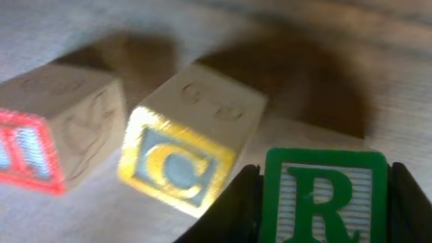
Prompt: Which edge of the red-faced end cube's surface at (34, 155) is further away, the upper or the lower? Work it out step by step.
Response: Normal (right, down, forward): x=-0.43, y=0.53, z=-0.73
Result: The lower edge.

